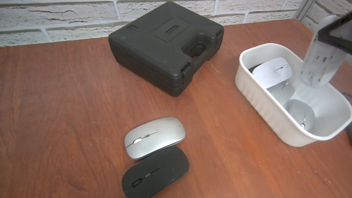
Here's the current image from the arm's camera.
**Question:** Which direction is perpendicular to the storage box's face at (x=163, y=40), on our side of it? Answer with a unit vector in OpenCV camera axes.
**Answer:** (-0.01, -0.63, -0.78)

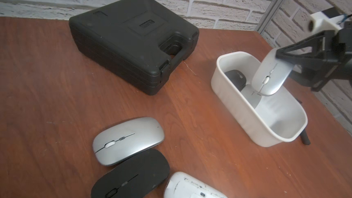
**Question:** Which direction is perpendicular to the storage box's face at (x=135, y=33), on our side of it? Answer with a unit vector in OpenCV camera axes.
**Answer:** (0.21, -0.61, -0.76)

